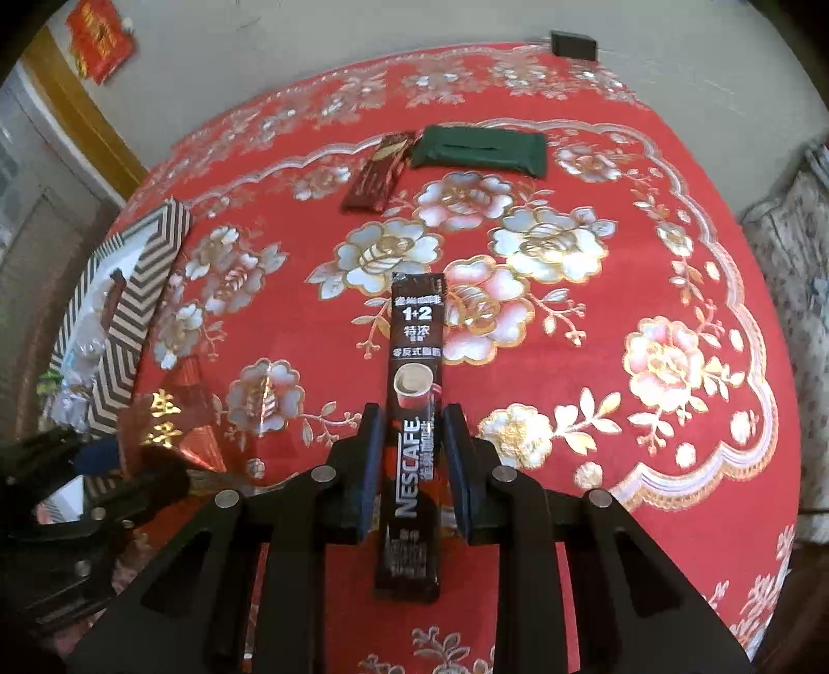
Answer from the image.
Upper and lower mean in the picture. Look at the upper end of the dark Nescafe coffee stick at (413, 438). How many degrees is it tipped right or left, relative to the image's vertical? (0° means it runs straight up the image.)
right by 2 deg
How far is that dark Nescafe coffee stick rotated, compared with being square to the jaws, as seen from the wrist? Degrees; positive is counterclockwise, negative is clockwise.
-2
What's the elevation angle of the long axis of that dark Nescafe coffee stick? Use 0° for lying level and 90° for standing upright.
1 deg
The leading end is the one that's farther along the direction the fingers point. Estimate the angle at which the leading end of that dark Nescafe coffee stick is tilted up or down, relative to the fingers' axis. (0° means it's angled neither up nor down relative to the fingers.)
up by 51 deg
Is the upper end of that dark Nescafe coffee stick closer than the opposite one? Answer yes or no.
no
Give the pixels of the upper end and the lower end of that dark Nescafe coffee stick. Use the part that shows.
(418, 273) and (407, 601)
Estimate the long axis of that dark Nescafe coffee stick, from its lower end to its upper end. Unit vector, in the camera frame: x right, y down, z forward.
[0.03, -0.91, 0.42]
